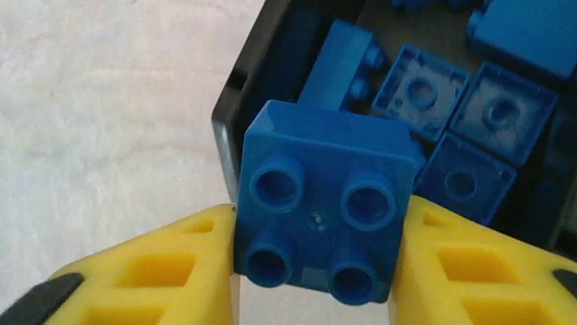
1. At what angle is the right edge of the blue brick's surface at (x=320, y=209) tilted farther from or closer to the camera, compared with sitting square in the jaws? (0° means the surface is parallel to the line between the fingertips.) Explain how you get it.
Normal (right, down, forward): x=-0.15, y=0.40, z=-0.91
Line between the fingertips: x=1.00, y=0.00, z=-0.06
Result: 5 deg closer to the camera
